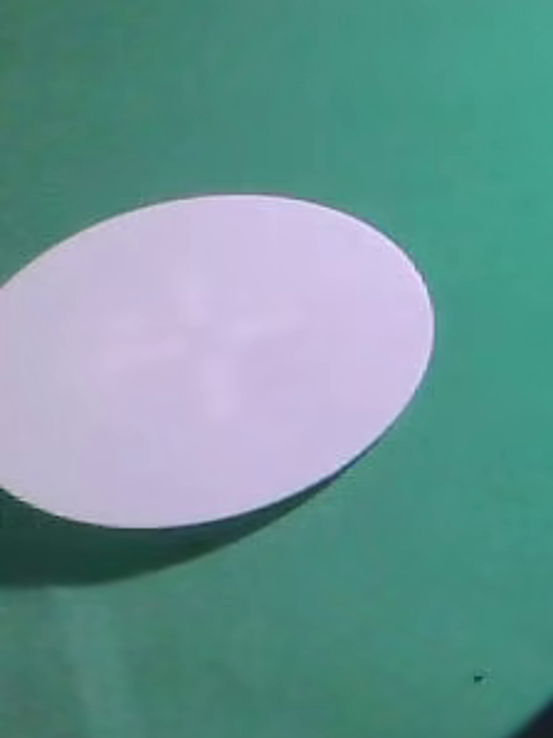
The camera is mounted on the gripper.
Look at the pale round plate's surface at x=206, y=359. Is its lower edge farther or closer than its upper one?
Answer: closer
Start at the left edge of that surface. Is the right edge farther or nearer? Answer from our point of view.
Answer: nearer
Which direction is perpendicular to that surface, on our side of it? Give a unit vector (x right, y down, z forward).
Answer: (-0.19, -0.65, -0.74)
